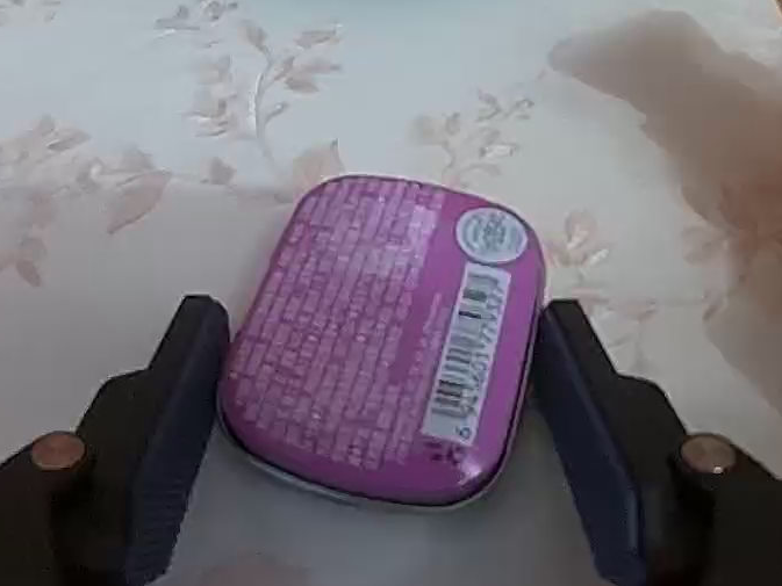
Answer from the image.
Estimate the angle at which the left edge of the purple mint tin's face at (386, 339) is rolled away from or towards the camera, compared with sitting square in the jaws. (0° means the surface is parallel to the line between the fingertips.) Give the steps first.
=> Normal (right, down, forward): (0.00, -0.51, -0.86)
Line between the fingertips: (1.00, 0.00, 0.04)
Result: away by 2 degrees
